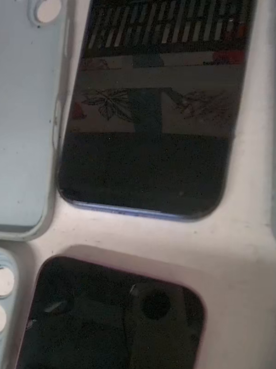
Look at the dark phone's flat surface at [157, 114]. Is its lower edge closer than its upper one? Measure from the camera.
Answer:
yes
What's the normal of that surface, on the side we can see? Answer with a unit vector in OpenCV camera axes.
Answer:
x=-0.05, y=-0.35, z=-0.94
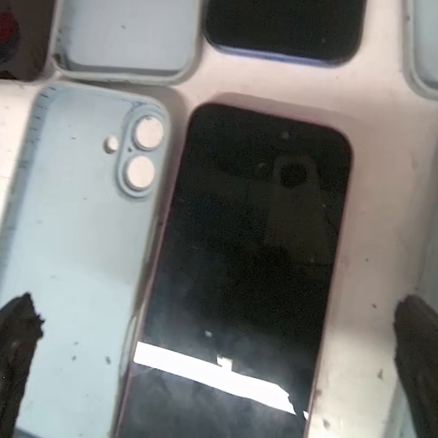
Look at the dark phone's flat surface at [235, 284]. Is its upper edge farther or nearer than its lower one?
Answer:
nearer
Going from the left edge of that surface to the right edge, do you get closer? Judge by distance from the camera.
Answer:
yes
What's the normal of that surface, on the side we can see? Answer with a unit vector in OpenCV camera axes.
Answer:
x=-0.20, y=0.10, z=-0.98
